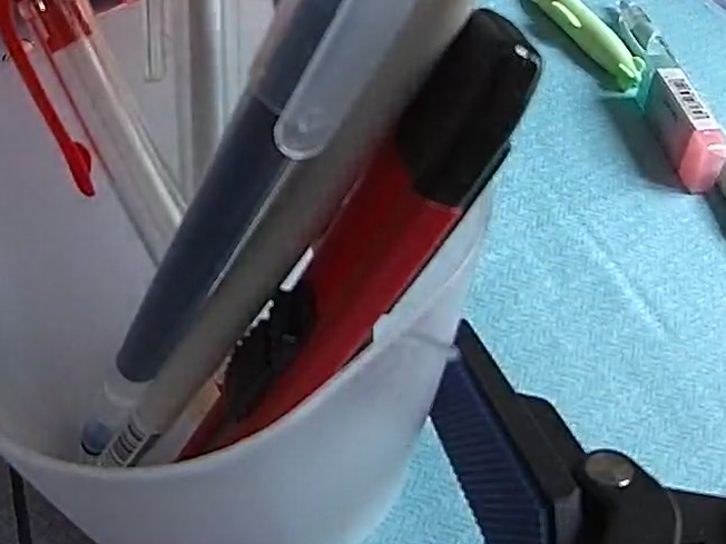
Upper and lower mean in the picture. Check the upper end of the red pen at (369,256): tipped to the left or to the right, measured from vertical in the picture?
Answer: Right.
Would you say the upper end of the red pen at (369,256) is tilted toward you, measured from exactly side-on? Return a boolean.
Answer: True
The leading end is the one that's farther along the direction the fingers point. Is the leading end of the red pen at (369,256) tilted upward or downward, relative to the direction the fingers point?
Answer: Down.
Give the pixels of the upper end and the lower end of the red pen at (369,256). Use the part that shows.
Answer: (526,33) and (195,468)
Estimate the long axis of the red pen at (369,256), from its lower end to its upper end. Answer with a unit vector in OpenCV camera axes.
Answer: (0.52, -0.67, -0.53)
